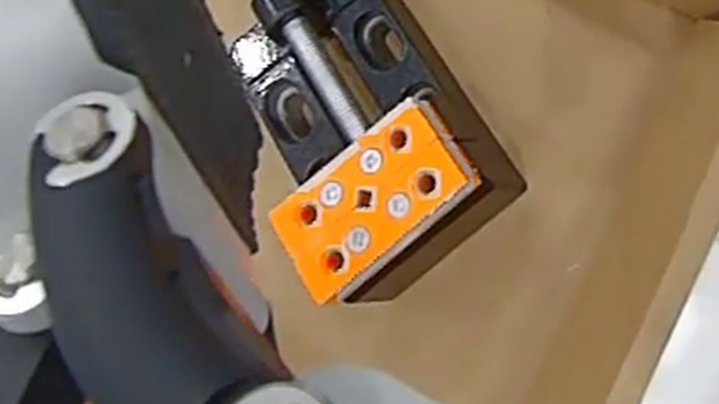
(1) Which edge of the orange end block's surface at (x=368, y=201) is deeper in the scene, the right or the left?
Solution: the left edge
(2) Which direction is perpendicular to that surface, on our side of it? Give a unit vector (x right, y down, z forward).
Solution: (-0.39, 0.06, -0.92)
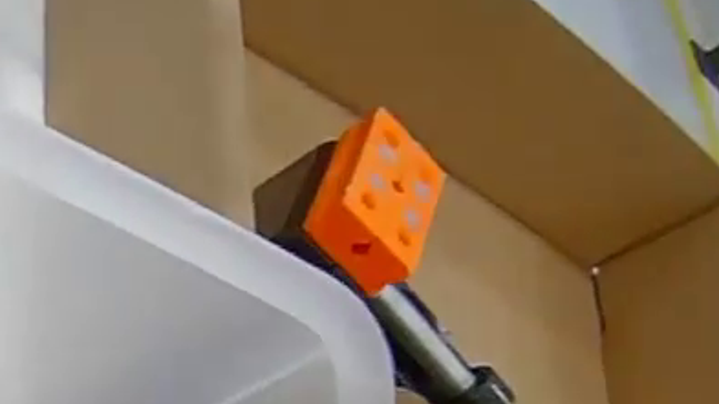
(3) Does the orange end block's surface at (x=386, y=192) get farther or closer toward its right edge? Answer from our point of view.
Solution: farther
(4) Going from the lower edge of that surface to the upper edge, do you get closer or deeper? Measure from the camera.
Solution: deeper
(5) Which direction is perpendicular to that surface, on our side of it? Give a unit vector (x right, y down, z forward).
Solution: (0.74, -0.52, -0.44)
